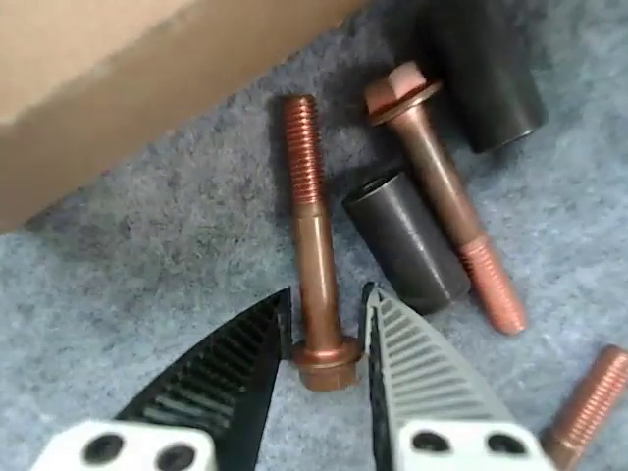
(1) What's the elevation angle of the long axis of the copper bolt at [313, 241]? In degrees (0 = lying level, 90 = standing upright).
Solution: 7°
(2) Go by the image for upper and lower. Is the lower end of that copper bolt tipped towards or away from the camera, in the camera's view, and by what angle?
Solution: away from the camera by 7°
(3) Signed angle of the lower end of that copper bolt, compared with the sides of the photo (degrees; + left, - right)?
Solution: -6
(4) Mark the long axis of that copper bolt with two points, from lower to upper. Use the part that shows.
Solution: [330, 390] and [296, 94]
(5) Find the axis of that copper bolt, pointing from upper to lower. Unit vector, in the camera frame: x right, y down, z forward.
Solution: [0.11, 0.99, 0.09]
